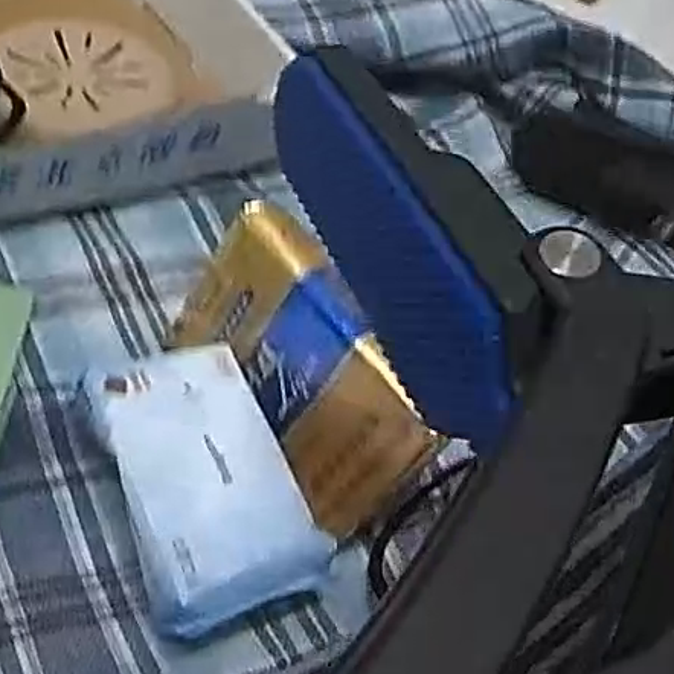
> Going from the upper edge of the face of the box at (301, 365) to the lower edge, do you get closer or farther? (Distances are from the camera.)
Farther.
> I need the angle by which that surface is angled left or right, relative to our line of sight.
45° left.
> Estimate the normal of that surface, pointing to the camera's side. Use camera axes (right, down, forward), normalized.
[-0.66, 0.18, -0.73]
